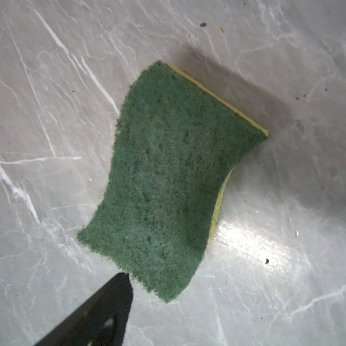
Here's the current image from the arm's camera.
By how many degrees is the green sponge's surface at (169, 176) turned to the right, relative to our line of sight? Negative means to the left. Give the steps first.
Normal (right, down, forward): (-0.46, 0.20, -0.86)
Result: -29
